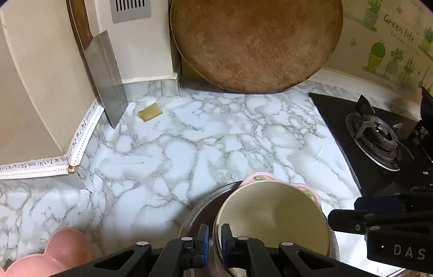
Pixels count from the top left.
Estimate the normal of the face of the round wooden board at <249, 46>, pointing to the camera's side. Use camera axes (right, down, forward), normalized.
[0.17, 0.73, -0.66]
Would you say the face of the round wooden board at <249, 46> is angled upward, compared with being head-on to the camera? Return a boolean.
False
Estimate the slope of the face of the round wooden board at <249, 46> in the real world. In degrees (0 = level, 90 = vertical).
87°.
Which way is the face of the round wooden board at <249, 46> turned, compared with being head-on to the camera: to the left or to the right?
To the right.
